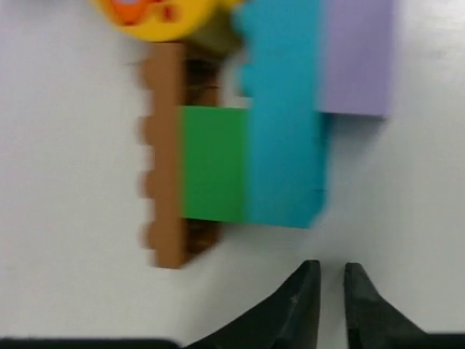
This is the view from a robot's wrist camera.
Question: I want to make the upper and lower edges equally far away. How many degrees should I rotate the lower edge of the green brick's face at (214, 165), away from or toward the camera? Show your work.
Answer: Normal (right, down, forward): x=-0.37, y=0.08, z=-0.93
Result: Turn it 4° toward the camera.

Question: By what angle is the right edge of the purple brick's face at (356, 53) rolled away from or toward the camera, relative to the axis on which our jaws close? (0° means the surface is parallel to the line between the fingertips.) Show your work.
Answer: Normal (right, down, forward): x=-0.35, y=0.12, z=-0.93
Line between the fingertips: x=0.96, y=-0.02, z=-0.27
Result: 6° toward the camera.

